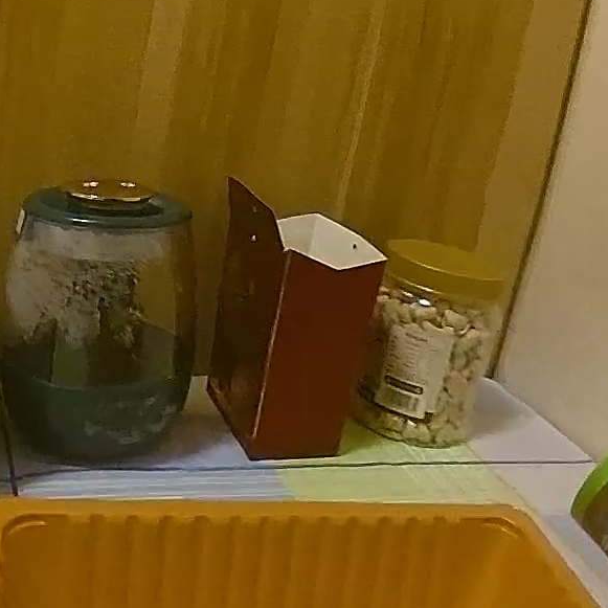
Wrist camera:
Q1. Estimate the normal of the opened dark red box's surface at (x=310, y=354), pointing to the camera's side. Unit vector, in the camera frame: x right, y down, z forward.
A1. x=0.33, y=0.35, z=-0.88

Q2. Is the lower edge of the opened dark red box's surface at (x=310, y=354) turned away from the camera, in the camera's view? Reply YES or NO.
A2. YES

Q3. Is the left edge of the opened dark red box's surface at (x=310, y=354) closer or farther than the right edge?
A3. closer

